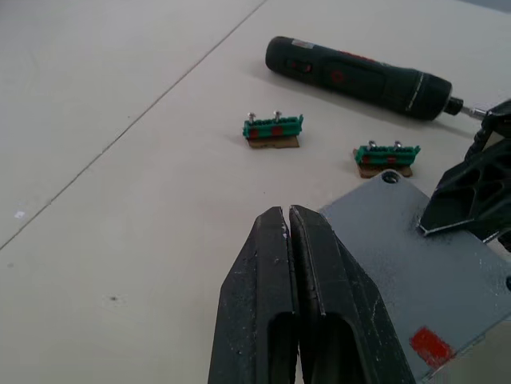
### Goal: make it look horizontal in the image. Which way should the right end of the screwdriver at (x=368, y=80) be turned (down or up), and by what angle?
turn it up by 17°

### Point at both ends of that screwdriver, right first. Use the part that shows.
(x=484, y=116) and (x=266, y=49)

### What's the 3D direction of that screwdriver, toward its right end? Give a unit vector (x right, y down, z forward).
x=0.91, y=0.36, z=-0.19

